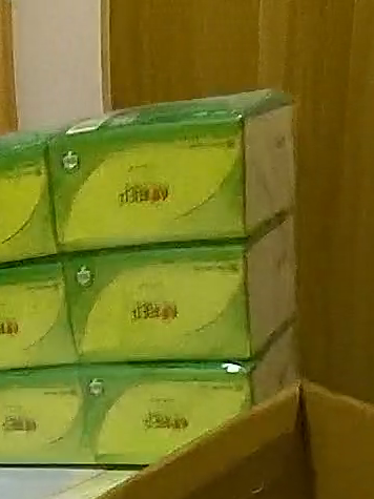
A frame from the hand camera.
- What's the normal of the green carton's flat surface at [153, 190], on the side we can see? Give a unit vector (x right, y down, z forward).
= (-0.39, 0.25, -0.89)
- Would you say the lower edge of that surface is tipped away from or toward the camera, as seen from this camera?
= away
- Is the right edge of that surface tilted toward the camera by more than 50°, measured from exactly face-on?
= nope
